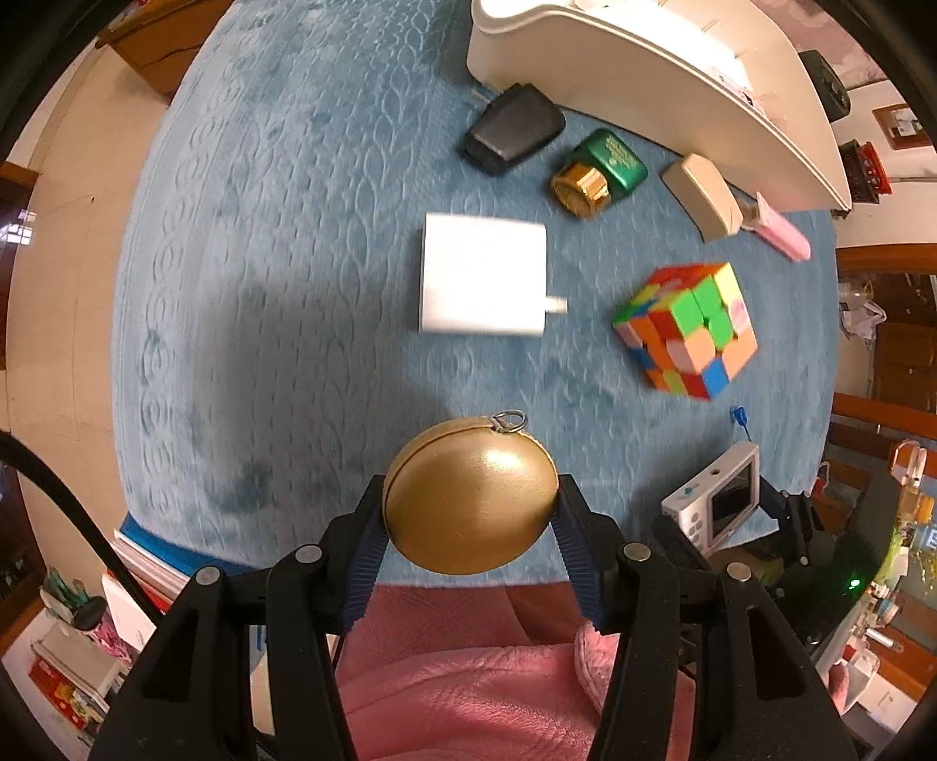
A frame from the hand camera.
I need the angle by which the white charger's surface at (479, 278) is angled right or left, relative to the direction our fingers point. Right by 9°.
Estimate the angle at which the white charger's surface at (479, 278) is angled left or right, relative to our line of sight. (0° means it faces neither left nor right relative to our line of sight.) Right by 11°.
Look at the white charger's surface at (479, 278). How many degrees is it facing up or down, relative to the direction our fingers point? Up by 7°.
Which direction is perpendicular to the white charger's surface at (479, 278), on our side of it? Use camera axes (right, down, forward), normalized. (0.16, 0.12, -0.98)
